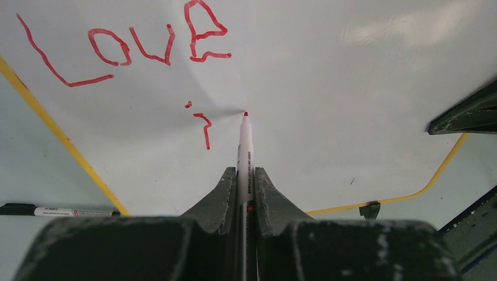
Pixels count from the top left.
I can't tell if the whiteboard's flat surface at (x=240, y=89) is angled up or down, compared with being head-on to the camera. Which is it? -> Down
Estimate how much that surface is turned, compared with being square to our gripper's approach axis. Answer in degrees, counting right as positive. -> 4
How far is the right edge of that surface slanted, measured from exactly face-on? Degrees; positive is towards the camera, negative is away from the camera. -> -3
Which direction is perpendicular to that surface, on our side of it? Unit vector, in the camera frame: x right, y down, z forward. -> [0.07, 0.68, -0.73]
